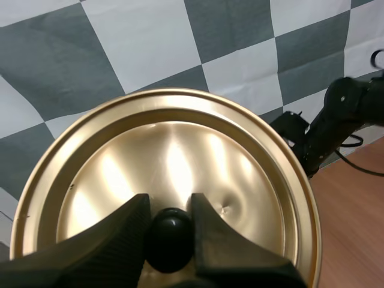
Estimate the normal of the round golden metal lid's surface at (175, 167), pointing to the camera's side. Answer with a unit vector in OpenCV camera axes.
x=0.01, y=-0.13, z=-0.99
